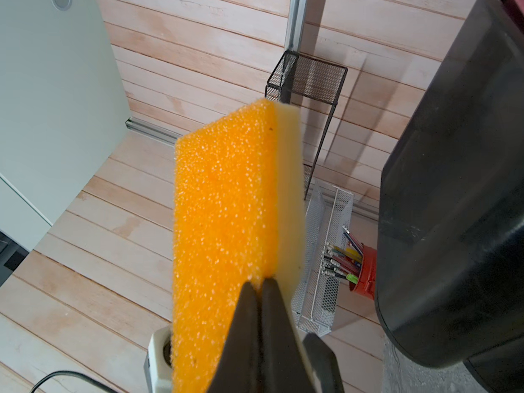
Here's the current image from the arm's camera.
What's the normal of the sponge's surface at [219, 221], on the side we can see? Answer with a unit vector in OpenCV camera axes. [-0.70, -0.08, -0.71]
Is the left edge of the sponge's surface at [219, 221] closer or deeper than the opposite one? Deeper.
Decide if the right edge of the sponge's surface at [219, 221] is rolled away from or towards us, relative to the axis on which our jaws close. Towards.
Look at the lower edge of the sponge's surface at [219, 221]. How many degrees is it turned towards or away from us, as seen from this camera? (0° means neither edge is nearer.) Towards by 3°.
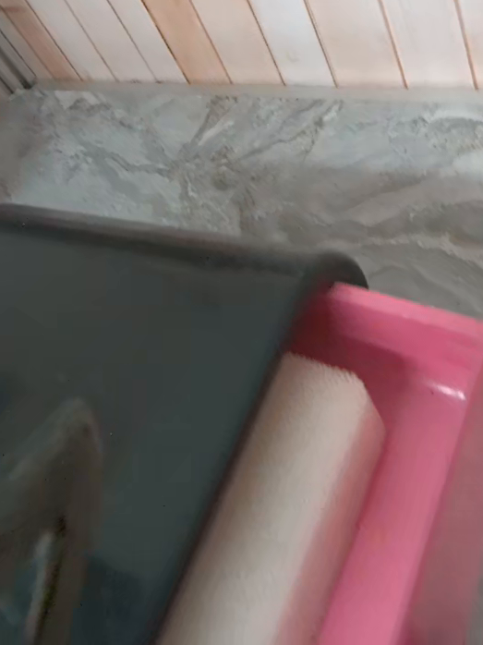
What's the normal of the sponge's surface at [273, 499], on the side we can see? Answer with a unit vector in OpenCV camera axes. [-0.10, -0.43, -0.90]
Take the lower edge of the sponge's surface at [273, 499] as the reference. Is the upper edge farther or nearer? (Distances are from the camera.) Farther.
